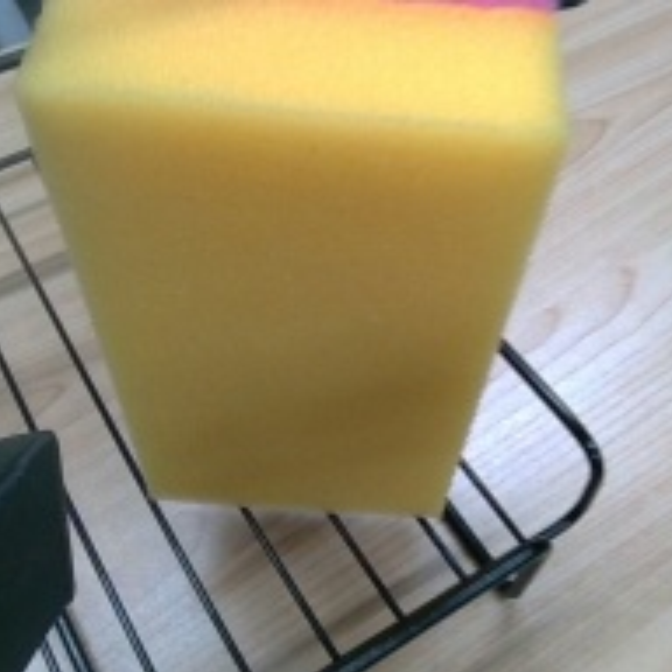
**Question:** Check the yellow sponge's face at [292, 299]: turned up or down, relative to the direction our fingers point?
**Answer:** Down.

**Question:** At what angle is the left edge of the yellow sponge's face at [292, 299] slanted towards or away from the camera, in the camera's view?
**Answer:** 5° away.

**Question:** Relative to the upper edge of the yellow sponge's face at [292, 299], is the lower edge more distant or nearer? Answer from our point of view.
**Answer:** More distant.

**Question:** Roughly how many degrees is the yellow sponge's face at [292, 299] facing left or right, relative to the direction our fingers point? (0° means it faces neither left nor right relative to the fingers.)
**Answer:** 2° left.

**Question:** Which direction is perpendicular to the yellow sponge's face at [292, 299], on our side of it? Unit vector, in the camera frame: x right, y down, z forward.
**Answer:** x=-0.03, y=0.77, z=-0.64

